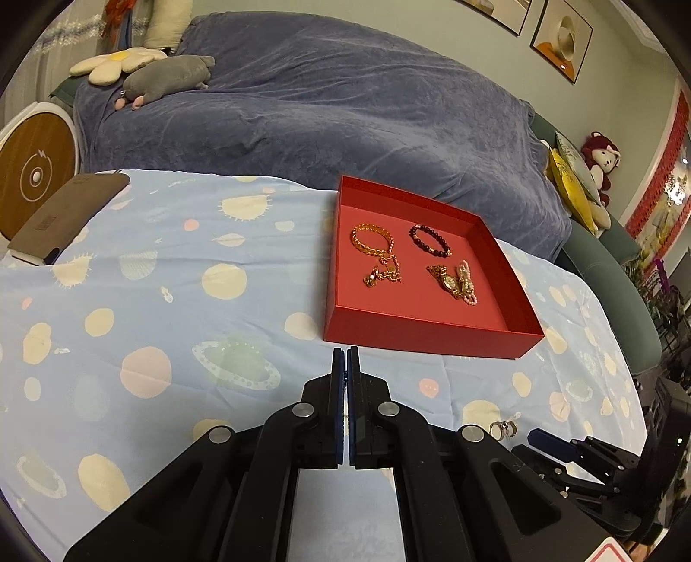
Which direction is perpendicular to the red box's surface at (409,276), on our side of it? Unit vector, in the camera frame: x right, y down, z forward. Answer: [0.24, -0.66, -0.71]
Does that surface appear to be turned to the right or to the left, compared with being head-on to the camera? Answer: right
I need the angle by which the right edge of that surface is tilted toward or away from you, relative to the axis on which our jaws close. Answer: away by 13°
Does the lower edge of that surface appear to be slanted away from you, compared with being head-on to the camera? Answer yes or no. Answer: no
